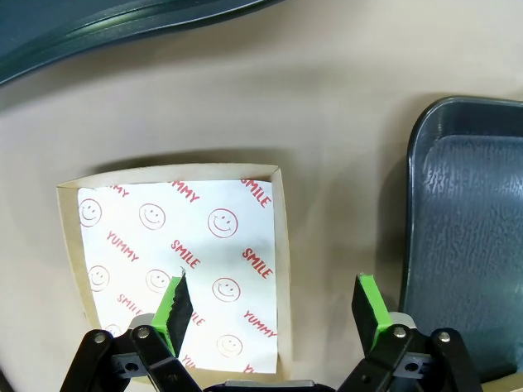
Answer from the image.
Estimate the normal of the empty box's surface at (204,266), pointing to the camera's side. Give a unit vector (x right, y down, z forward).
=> (-0.11, 0.20, -0.97)
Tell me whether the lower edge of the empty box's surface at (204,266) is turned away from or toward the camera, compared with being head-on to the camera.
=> away from the camera
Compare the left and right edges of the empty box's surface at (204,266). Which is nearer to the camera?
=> the right edge
